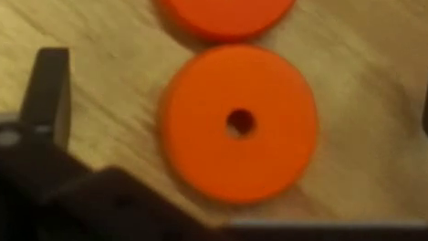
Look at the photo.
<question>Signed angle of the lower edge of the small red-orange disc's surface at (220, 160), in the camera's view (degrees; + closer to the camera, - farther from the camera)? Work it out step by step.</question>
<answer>Normal (right, down, forward): (0.21, 0.04, -0.98)
Result: -5</answer>
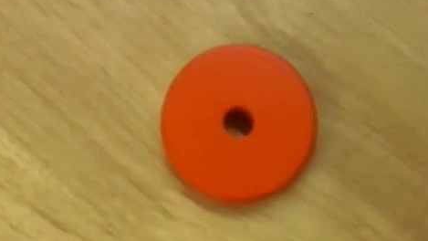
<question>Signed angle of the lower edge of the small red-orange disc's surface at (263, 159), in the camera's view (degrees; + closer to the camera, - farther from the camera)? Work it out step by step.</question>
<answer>Normal (right, down, forward): (-0.09, -0.10, -0.99)
Result: 3</answer>
